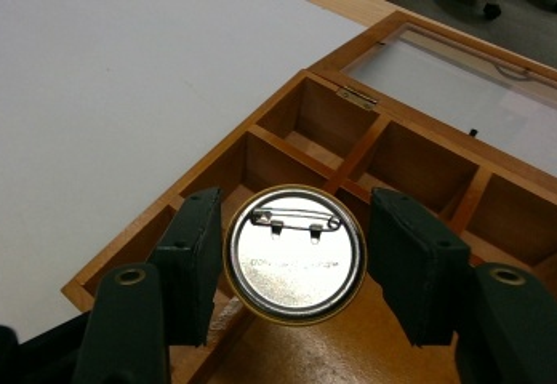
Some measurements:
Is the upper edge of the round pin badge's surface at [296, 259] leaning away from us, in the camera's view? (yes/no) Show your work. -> Normal (right, down, forward): (0.02, -0.42, -0.91)
Result: Yes
